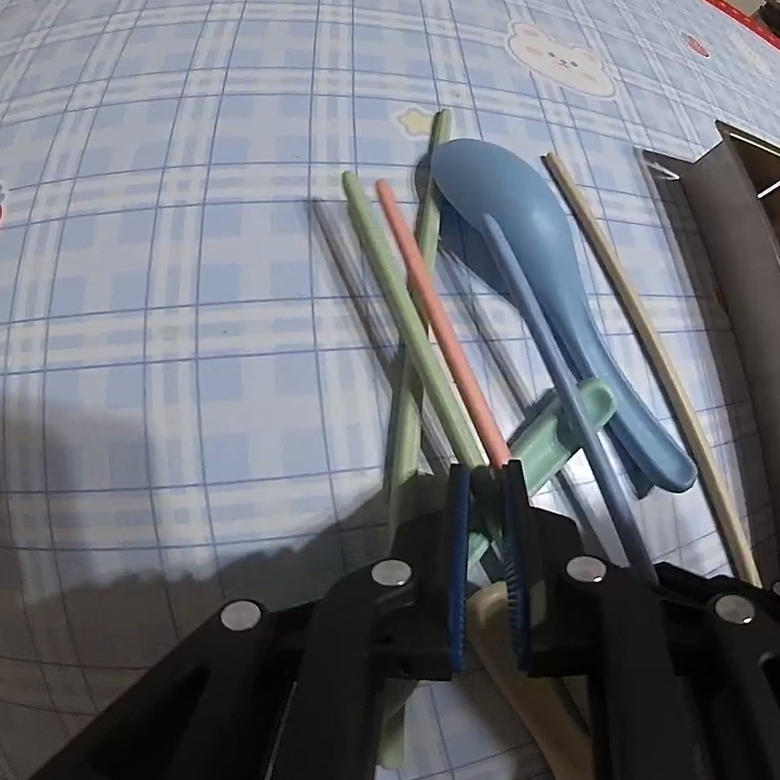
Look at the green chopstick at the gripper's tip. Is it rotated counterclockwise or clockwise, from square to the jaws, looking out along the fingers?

counterclockwise

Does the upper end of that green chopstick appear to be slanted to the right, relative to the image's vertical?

no

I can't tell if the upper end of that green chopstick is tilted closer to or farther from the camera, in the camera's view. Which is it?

farther from the camera

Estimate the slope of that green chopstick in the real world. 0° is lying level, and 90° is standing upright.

6°

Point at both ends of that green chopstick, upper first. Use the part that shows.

x=345, y=172 and x=474, y=468

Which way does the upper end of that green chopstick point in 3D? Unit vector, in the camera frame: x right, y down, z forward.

(-0.38, -0.90, 0.22)

